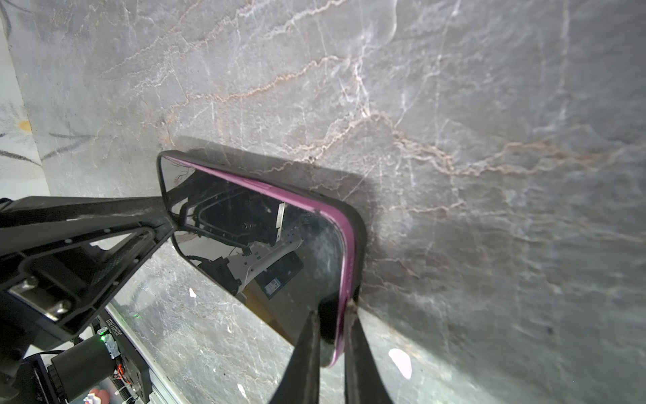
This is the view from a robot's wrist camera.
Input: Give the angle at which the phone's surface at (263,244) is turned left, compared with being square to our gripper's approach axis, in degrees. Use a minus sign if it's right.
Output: 33
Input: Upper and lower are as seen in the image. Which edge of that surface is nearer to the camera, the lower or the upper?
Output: upper
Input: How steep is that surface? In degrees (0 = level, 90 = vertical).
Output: 1 degree
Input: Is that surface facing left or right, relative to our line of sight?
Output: left
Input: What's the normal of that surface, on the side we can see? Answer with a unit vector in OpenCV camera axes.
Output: (-0.55, 0.25, -0.79)
